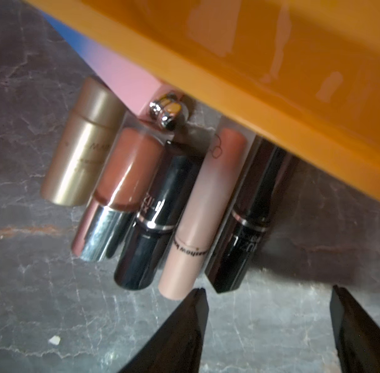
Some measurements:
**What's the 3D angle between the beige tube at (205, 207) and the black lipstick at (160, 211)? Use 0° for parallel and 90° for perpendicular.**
3 degrees.

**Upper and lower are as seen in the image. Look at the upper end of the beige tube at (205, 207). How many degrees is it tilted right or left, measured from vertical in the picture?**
Right by 21 degrees.

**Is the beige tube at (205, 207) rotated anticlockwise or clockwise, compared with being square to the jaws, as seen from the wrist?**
Clockwise.

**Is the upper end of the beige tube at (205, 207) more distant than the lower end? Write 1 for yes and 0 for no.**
0

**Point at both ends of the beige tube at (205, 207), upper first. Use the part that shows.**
(236, 129) and (170, 298)

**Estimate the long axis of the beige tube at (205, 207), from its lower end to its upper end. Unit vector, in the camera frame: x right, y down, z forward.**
[0.34, -0.90, -0.29]

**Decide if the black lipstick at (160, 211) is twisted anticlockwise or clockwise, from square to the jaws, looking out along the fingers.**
Clockwise.

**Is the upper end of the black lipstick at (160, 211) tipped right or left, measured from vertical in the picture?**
Right.

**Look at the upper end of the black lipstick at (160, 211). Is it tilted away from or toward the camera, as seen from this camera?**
Toward.

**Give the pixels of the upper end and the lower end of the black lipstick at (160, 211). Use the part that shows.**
(188, 147) and (127, 289)

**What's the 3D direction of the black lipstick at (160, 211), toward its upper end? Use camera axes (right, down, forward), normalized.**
[0.39, -0.87, -0.30]

